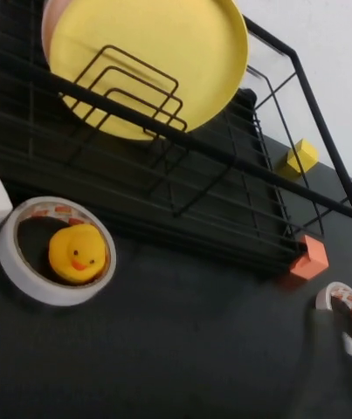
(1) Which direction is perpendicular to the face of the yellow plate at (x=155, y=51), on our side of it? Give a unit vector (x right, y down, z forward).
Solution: [0.15, 0.68, -0.72]
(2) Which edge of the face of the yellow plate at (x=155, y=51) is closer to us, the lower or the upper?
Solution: Upper
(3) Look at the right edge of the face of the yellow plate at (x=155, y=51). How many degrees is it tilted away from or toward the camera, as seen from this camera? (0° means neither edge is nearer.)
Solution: 7° away
